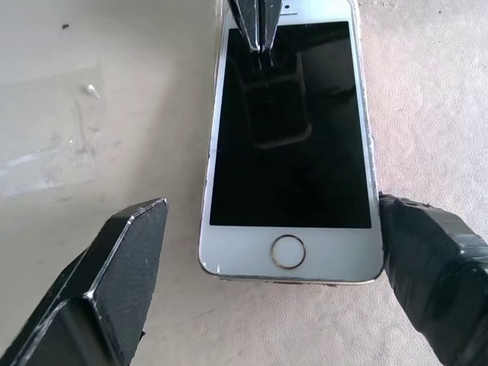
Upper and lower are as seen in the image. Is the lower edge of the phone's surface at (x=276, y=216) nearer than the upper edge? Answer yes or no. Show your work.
Normal (right, down, forward): x=-0.15, y=-0.32, z=-0.93
Result: yes

